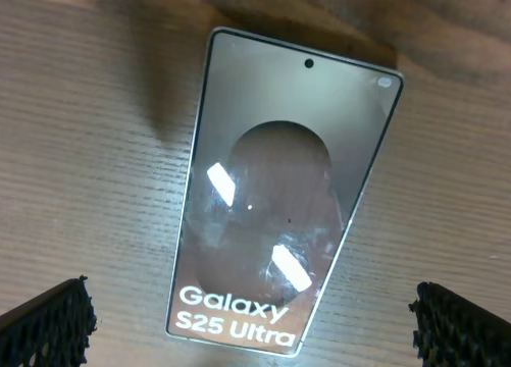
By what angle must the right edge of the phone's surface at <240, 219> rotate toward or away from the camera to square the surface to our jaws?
Turn it toward the camera by 1 deg
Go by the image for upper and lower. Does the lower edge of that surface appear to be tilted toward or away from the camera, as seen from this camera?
Away
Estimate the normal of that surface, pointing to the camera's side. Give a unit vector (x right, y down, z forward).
(-0.01, 0.40, -0.92)
